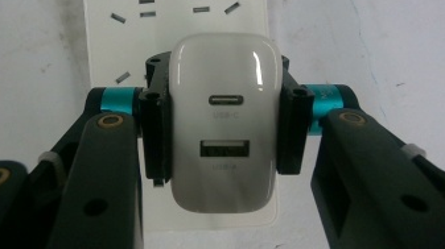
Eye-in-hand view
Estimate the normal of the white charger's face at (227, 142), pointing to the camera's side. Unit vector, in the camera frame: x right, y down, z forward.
(0.08, 0.27, -0.96)
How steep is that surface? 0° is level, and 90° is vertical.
6°
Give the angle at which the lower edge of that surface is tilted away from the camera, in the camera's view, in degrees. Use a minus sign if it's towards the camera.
19
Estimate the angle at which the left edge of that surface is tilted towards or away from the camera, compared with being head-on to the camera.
Towards the camera by 6°
